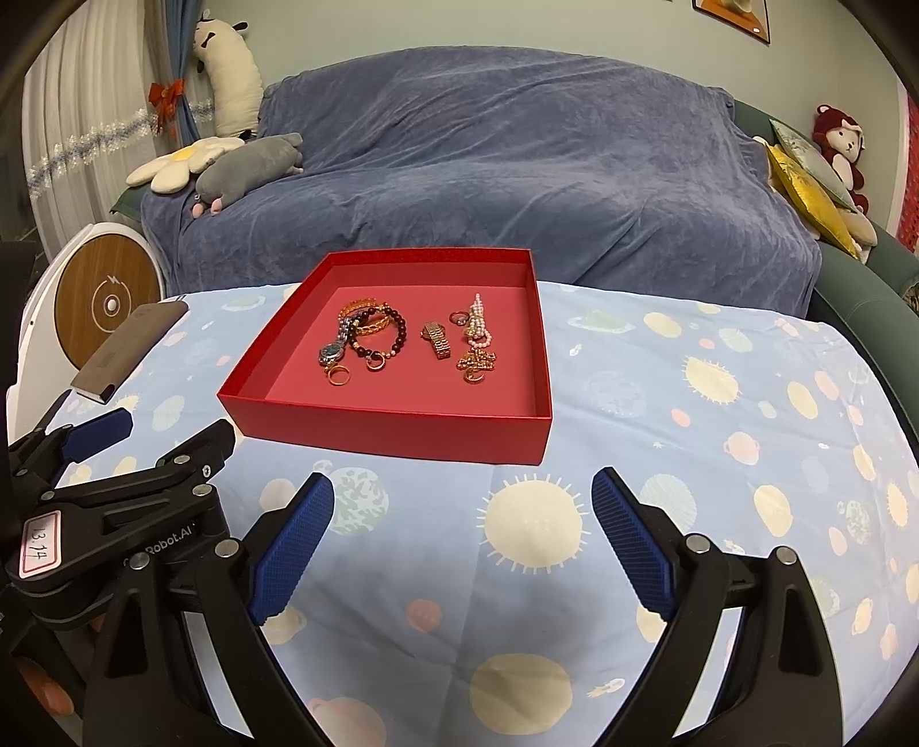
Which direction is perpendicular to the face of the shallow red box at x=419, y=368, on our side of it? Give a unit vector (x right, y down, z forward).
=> x=-0.04, y=-0.71, z=-0.70
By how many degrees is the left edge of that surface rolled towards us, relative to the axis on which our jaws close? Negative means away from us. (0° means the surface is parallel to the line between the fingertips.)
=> -2
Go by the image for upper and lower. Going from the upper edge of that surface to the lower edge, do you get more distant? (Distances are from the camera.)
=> No
